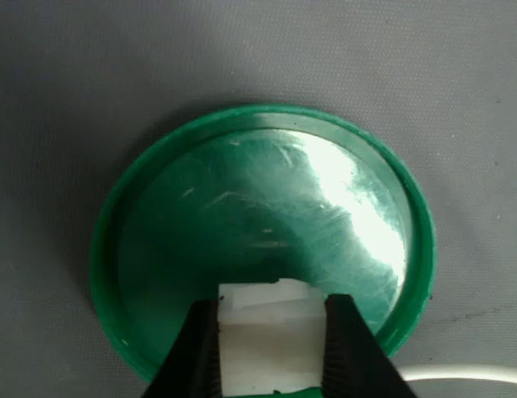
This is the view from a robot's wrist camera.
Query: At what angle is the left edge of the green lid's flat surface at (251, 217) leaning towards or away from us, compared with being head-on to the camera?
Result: towards by 2 deg
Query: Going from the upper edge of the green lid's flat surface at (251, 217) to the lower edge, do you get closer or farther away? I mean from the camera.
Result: farther away
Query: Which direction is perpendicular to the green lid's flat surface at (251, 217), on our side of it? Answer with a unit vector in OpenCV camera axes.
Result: (0.05, 0.32, -0.95)
